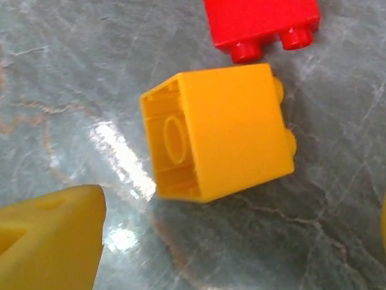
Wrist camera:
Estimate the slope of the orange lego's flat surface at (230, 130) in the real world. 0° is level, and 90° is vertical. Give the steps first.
Normal (right, down, forward): [0.42, -0.07, -0.90]
Up: [-0.28, 0.07, -0.96]
Result: 42 degrees.
